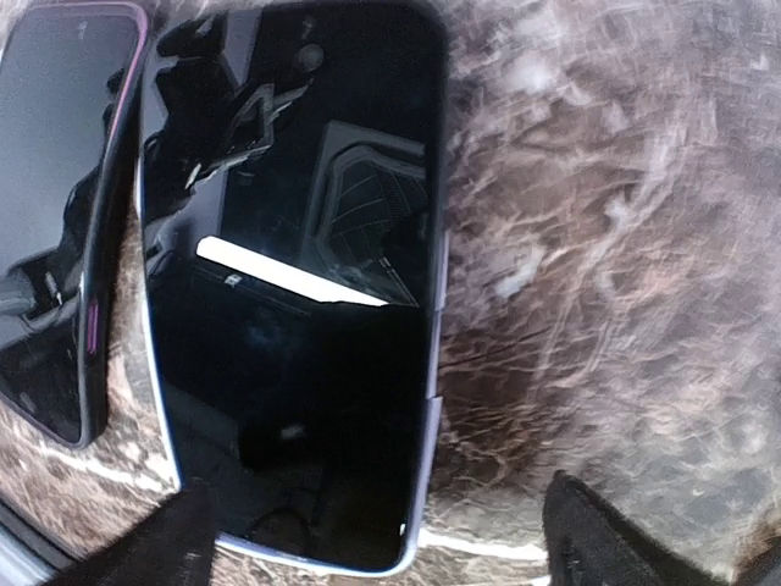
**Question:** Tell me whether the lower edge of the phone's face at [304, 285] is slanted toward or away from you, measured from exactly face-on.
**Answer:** away

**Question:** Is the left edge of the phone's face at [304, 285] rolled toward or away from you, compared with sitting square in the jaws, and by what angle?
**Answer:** 5° away

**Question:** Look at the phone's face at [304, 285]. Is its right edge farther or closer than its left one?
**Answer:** closer

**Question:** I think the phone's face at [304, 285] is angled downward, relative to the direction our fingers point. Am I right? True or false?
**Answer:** false

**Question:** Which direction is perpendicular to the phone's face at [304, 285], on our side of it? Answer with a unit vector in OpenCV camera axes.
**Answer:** (-0.07, 0.17, -0.98)

